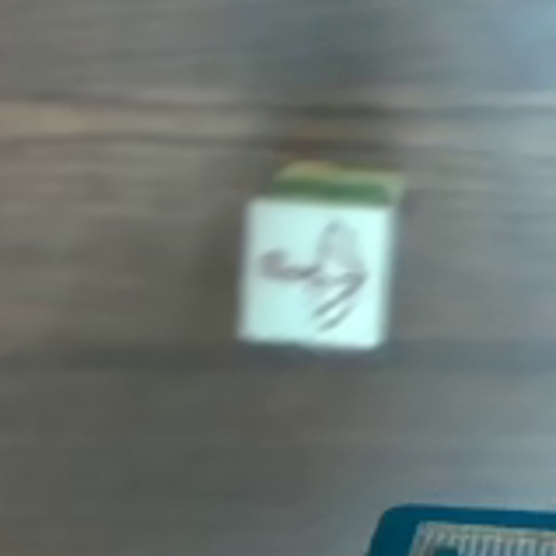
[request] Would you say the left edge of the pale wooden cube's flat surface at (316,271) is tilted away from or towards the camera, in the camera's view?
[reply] Away.
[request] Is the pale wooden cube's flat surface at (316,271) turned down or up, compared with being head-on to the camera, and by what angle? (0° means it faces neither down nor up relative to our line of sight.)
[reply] Down by 6°.
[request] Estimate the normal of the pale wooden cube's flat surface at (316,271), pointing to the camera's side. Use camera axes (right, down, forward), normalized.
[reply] (-0.19, 0.11, -0.98)
